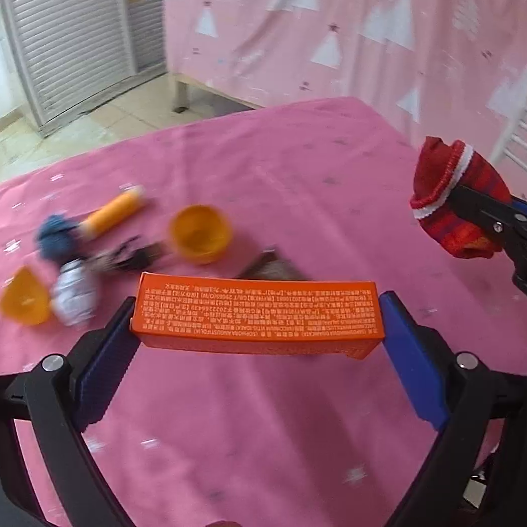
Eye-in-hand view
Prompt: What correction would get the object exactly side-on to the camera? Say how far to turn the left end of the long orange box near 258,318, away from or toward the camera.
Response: turn it 6 degrees away from the camera

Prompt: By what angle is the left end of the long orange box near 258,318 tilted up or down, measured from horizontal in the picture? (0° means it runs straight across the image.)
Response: 2 degrees up

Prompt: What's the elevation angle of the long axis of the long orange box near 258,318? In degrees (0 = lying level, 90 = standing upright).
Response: 3 degrees

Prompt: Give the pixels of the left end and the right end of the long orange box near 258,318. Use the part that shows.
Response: 132,308 and 384,316

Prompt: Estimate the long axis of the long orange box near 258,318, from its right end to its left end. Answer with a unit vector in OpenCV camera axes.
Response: x=-0.99, y=-0.05, z=-0.10

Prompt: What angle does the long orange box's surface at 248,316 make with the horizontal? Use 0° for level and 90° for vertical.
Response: 4 degrees

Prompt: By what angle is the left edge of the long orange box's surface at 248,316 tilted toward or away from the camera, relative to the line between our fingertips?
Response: 4 degrees toward

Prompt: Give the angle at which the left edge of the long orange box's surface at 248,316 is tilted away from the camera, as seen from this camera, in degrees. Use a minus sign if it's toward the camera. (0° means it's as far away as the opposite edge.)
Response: -4

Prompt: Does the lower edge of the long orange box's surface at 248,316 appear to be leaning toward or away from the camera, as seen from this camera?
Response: toward

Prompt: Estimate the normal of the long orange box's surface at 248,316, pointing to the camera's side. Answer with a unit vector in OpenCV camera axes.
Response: x=0.10, y=-0.49, z=-0.86

